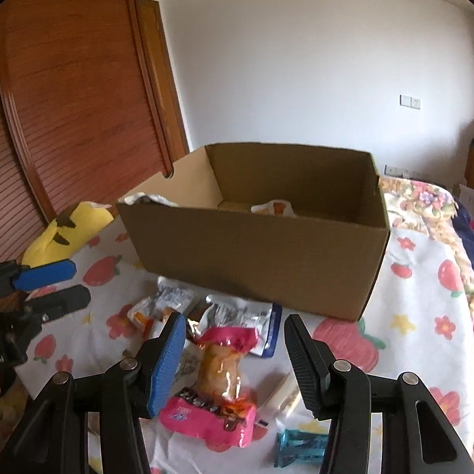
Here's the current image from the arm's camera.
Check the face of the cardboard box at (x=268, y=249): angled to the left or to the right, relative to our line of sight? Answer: Left
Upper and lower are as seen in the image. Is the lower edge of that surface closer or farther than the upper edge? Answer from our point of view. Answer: Farther
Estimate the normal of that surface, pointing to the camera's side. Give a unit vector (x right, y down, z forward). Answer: x=-0.38, y=0.59, z=-0.71
